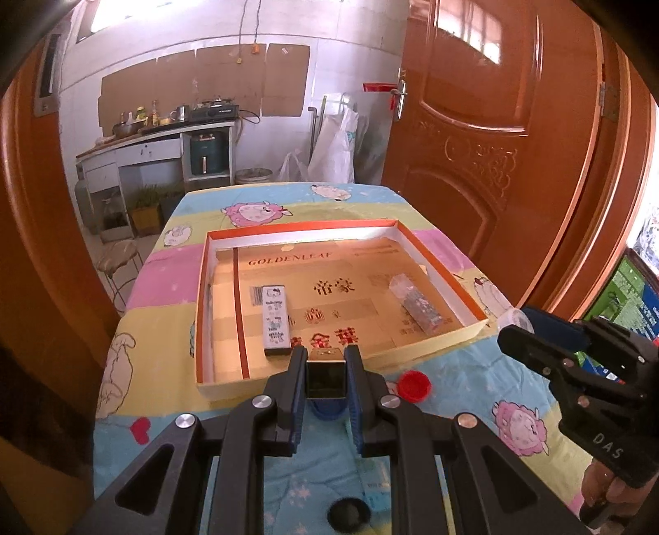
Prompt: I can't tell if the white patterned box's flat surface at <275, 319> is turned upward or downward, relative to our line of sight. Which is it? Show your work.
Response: Normal (right, down, forward): [0.12, -0.75, -0.66]
Result: Upward.

